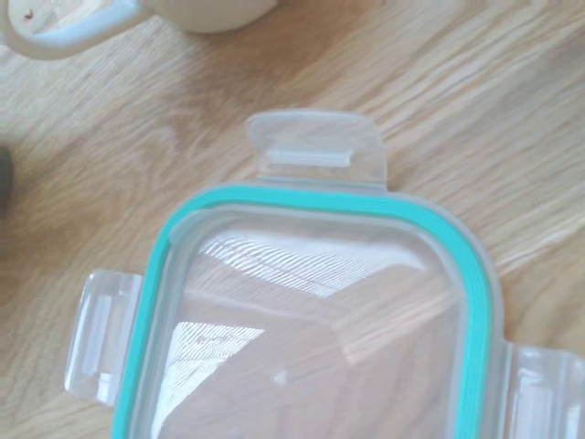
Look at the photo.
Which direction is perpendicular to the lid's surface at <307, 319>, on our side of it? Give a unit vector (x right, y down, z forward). (-0.41, -0.22, -0.89)
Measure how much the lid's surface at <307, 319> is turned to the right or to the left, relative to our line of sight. 23° left
